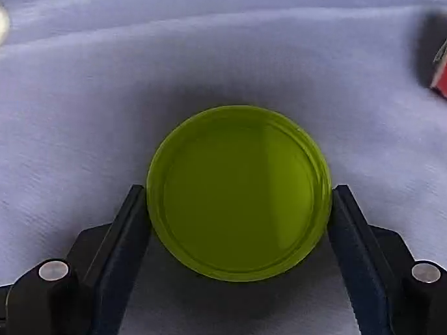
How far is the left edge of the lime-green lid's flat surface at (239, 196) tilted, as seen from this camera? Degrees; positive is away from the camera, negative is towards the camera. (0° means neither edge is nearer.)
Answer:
-4
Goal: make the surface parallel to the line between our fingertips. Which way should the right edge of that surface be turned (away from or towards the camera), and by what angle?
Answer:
Turn it towards the camera by 2 degrees.
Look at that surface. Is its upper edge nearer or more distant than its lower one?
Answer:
More distant.
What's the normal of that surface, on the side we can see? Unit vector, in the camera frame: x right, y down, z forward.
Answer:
x=0.03, y=-0.27, z=-0.96
